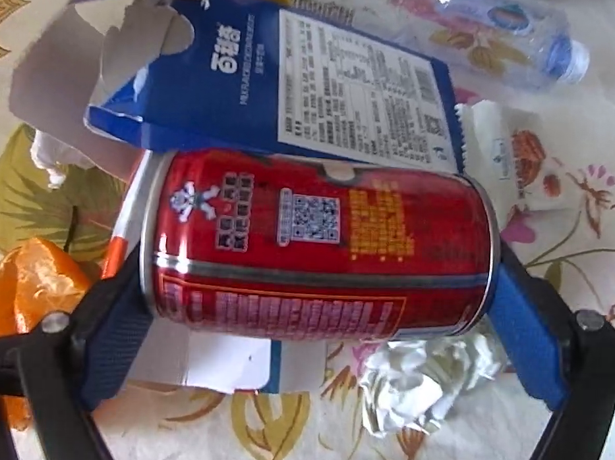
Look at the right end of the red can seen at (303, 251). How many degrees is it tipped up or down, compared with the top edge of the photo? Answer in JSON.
{"direction": "down", "degrees": 4}
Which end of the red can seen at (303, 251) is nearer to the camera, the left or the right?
left
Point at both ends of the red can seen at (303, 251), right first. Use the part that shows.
(498, 255) and (109, 227)
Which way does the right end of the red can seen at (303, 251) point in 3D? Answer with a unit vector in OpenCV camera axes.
x=0.99, y=0.08, z=0.12
